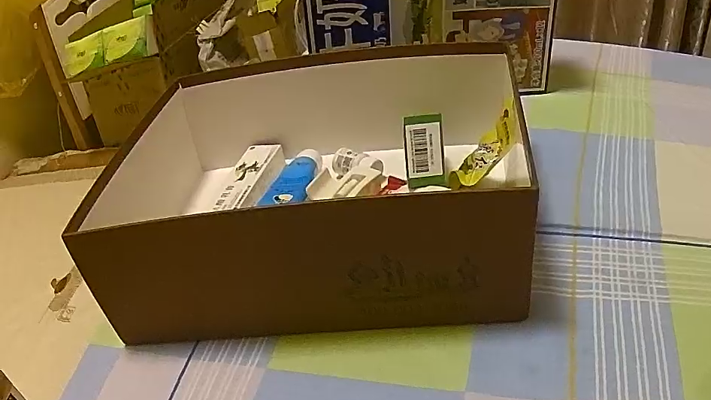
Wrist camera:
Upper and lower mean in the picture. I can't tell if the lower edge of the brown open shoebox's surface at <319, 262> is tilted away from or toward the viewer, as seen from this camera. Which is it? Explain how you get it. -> Normal (right, down, forward): [-0.12, 0.60, -0.79]
Result: away
